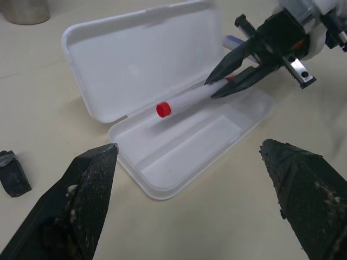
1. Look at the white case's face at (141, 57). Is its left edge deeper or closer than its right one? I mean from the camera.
closer
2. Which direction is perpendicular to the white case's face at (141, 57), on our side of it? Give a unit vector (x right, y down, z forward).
(0.66, 0.22, -0.72)
